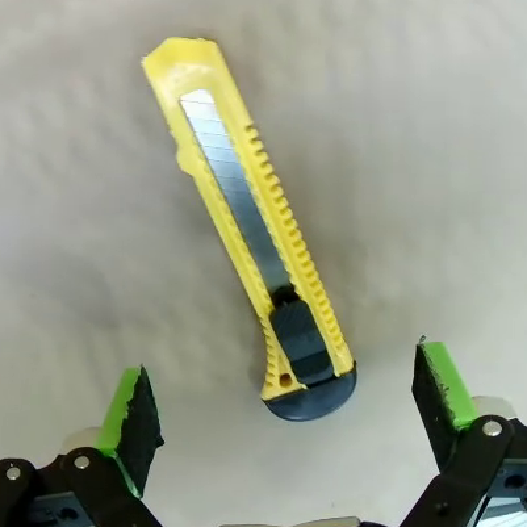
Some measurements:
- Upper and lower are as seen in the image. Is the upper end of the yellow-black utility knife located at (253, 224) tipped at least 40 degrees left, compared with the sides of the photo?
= no
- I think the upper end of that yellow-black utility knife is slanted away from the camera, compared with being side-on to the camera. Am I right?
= no
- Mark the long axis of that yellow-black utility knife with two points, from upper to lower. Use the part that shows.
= (174, 36) and (332, 411)
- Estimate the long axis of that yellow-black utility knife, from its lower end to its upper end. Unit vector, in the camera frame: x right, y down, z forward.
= [-0.36, -0.85, -0.37]
